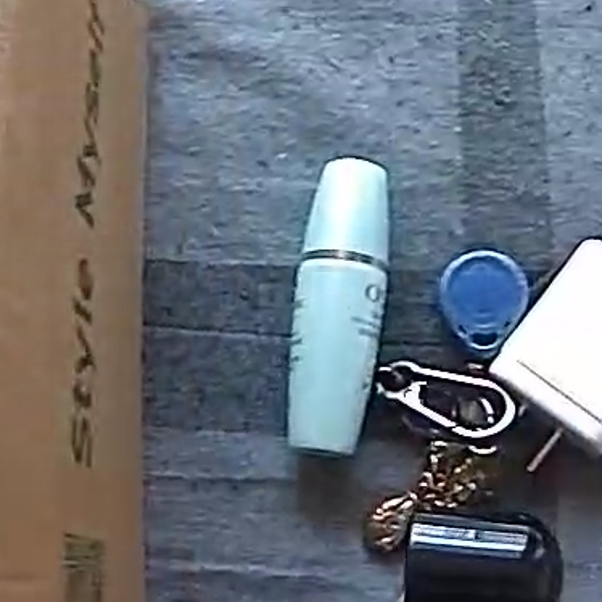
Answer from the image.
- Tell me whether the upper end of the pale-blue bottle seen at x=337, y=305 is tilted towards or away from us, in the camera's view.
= away
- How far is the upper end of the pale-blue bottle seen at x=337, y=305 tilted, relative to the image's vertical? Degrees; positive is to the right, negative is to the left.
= 7
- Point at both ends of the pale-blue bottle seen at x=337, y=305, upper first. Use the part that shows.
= x=356, y=156 and x=319, y=454
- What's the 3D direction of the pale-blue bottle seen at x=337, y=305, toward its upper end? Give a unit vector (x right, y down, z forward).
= (0.13, -0.97, 0.23)
